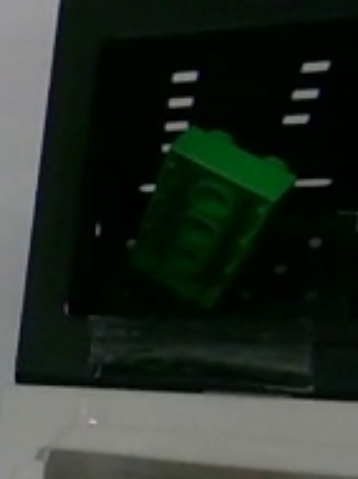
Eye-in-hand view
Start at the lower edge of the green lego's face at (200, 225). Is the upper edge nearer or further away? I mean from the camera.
Nearer
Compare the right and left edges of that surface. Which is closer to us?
The right edge
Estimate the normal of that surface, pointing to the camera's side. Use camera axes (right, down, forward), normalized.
x=-0.52, y=0.67, z=-0.53
